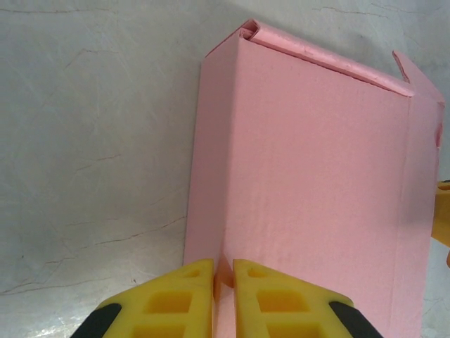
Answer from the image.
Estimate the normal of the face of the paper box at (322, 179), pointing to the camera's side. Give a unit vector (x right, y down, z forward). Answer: [0.47, 0.04, -0.88]
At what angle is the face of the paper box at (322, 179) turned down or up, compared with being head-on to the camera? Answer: 6 degrees down
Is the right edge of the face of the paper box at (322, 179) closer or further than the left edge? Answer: further
